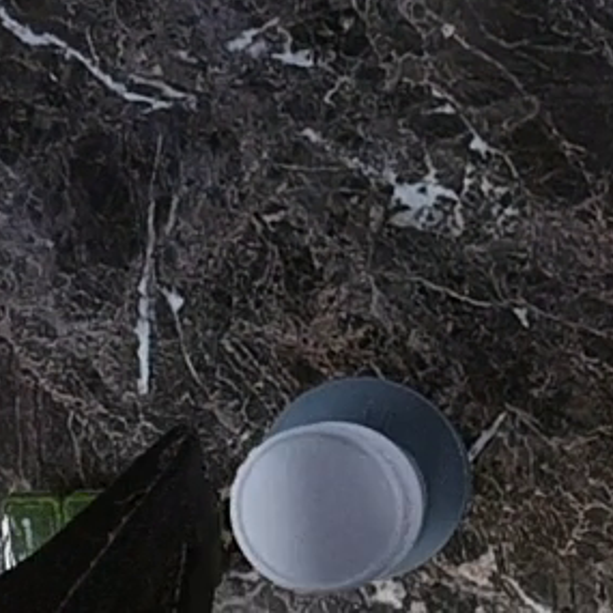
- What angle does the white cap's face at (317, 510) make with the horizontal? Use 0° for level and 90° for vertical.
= 5 deg
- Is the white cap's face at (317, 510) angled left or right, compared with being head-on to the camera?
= Left
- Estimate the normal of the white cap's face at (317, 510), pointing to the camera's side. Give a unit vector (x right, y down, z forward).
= (-0.23, -0.13, -0.96)
